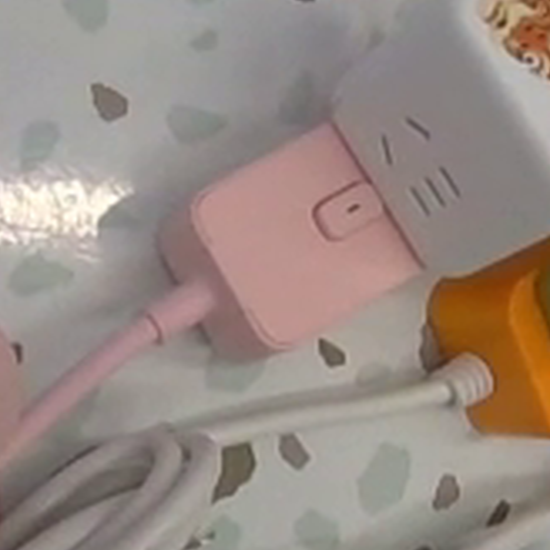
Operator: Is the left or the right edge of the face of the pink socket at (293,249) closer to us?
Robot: The left edge.
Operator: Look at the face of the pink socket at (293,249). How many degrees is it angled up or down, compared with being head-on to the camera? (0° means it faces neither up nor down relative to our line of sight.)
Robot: 15 deg up.
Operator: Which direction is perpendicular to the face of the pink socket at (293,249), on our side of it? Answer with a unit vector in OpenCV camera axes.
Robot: [0.40, -0.22, -0.89]
